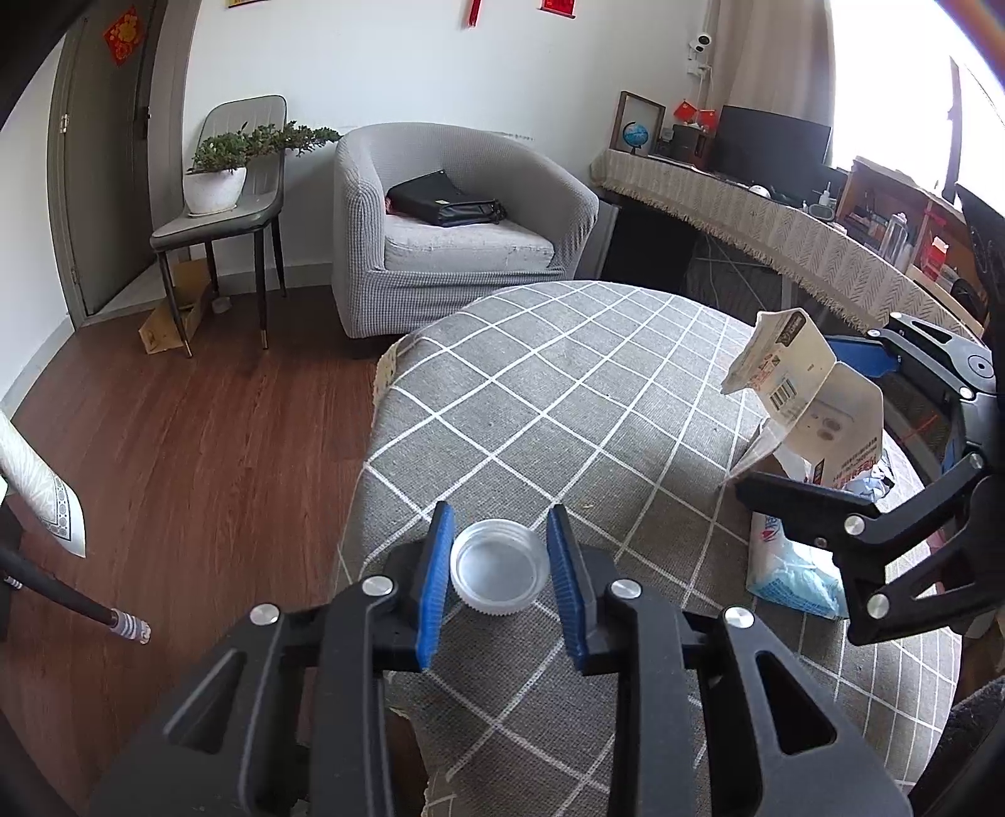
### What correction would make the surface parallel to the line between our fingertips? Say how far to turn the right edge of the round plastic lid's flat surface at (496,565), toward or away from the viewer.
turn it 12° toward the viewer

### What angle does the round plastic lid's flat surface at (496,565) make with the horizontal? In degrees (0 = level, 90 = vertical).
6°

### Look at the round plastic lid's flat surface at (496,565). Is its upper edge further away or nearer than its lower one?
further away

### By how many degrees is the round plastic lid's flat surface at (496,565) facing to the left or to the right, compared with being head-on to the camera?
14° to the right

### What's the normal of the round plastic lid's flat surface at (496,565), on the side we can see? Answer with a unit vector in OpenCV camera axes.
[0.23, -0.69, -0.69]

